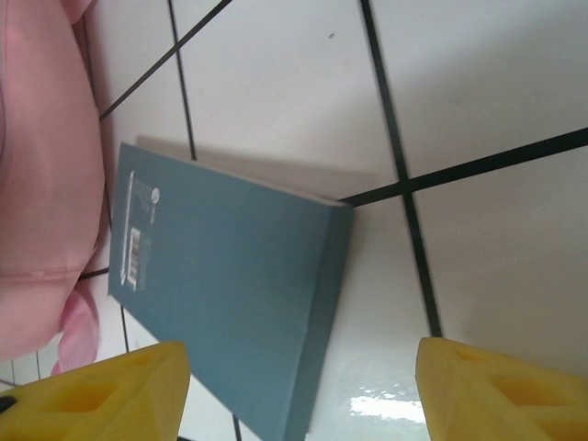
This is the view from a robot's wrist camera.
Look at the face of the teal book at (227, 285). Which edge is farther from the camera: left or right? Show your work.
Normal (right, down, forward): (-0.64, 0.04, -0.77)
Result: the left edge
